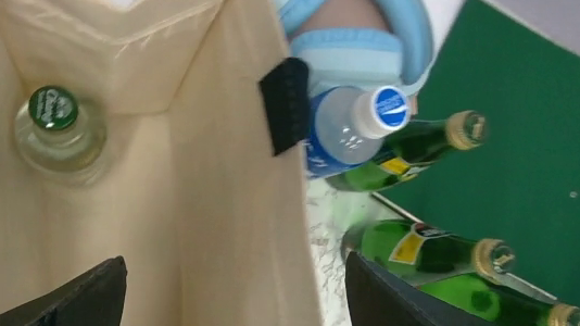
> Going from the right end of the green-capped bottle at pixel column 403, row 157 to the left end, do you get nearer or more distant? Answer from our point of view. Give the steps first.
Ends: left column 333, row 194; right column 483, row 116
Axis, right to left (right, down, forward): [-0.46, 0.35, 0.82]
Result: more distant
